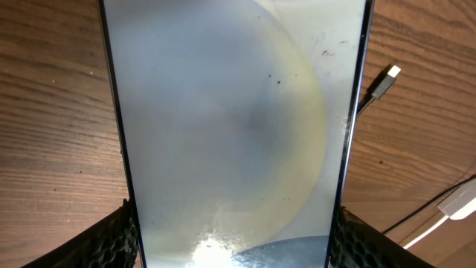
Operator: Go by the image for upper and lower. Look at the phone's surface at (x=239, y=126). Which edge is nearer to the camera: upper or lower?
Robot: Upper.
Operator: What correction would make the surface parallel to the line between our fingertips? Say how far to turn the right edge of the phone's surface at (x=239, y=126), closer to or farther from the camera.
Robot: Turn it 1 deg farther from the camera.
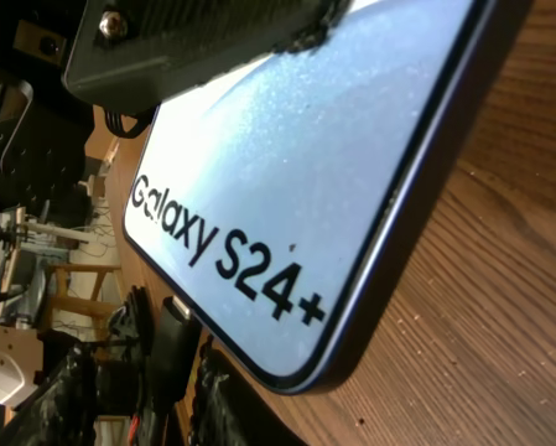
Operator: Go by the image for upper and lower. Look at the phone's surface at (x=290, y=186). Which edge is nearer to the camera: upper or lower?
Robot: Lower.
